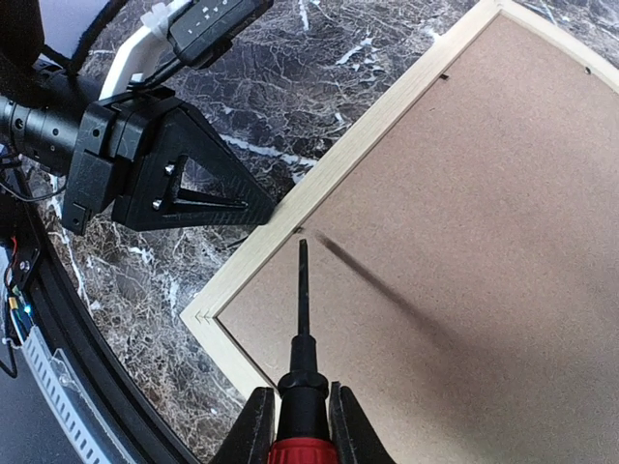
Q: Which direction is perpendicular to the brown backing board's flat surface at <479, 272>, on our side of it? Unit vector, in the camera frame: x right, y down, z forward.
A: [-0.26, -0.22, -0.94]
